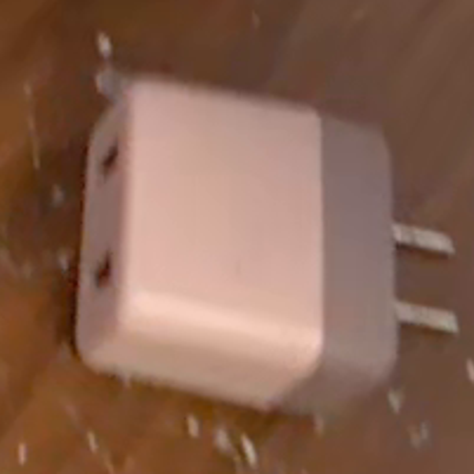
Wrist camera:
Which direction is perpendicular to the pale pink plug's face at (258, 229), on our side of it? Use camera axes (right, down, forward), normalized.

x=0.36, y=-0.28, z=-0.89

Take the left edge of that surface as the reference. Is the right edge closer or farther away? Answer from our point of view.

Farther away.

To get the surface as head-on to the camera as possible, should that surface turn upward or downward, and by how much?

Turn it 18 degrees downward.

